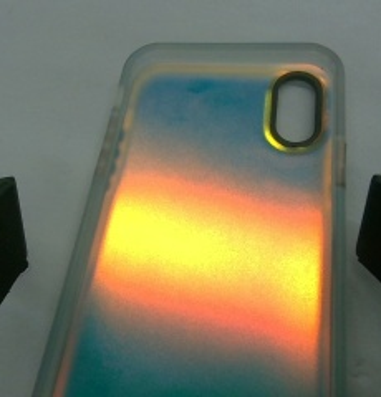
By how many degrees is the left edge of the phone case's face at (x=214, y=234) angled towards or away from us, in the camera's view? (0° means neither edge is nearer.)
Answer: 1° away from us.
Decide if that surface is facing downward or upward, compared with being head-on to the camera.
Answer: Upward.
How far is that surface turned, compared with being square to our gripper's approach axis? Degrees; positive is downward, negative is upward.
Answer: -42
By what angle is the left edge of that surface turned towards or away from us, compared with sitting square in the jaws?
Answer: 8° away from us.
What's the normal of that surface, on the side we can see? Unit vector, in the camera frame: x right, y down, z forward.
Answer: (-0.07, -0.41, -0.91)
